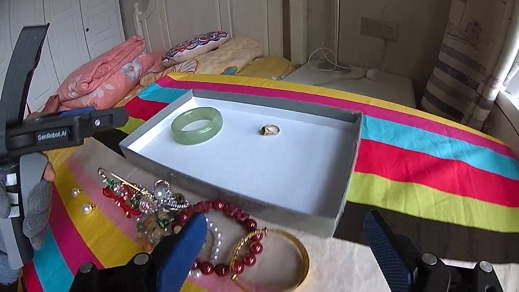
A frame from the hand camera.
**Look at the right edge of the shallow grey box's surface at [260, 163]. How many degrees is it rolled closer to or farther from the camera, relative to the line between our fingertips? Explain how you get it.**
Normal (right, down, forward): x=-0.11, y=-0.78, z=-0.62
Line between the fingertips: x=0.99, y=0.00, z=-0.12
Result: closer by 2°

